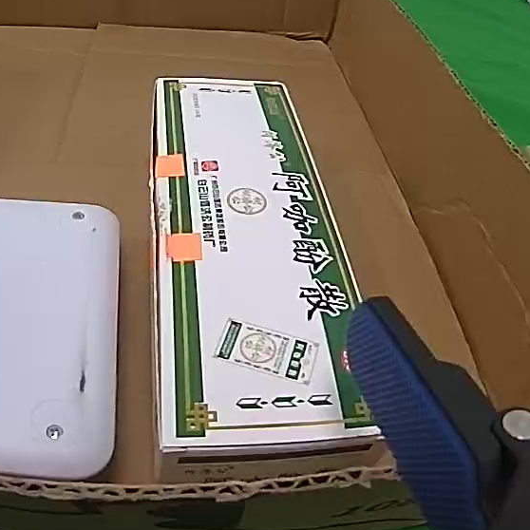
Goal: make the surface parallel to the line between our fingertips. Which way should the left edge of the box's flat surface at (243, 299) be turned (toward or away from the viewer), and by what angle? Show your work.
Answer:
Normal (right, down, forward): (0.19, -0.71, -0.68)
Line between the fingertips: (0.97, -0.02, 0.23)
Result: Turn it away from the viewer by 2 deg
